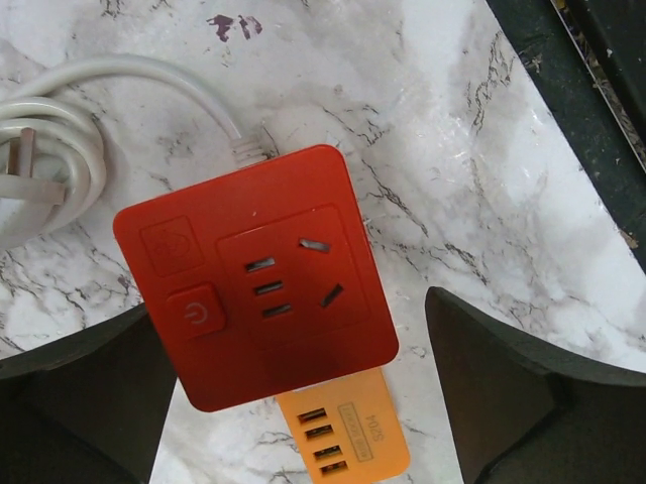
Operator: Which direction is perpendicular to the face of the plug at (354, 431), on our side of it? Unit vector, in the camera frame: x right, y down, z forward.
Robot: [-0.01, 0.25, -0.97]
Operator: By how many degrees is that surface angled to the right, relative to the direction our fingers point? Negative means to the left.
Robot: 0
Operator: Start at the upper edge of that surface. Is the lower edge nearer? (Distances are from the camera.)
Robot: No
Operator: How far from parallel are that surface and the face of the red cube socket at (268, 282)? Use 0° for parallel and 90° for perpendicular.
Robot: 1 degree
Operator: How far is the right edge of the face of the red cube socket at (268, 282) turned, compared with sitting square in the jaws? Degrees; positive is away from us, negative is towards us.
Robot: 1
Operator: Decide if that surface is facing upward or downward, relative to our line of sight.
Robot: Down
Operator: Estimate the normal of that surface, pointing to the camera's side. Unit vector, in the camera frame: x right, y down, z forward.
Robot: [0.00, 0.23, -0.97]
